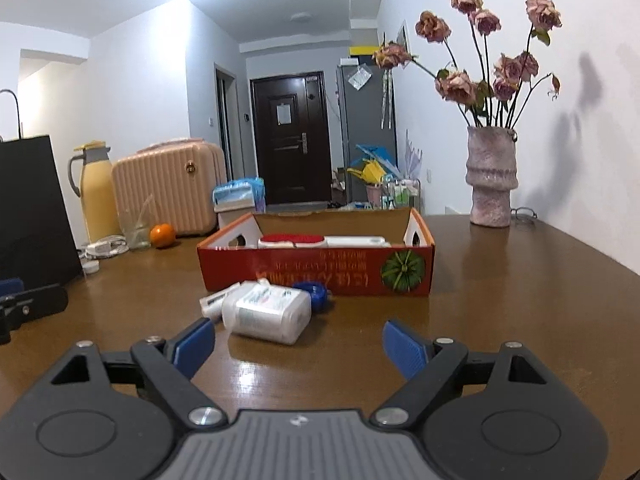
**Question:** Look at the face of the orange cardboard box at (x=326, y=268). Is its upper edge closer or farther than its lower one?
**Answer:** closer

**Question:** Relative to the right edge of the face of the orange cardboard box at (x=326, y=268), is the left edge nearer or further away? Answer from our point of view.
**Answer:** further away

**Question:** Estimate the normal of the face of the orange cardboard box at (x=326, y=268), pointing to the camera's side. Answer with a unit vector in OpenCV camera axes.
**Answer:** (-0.16, 0.33, -0.93)

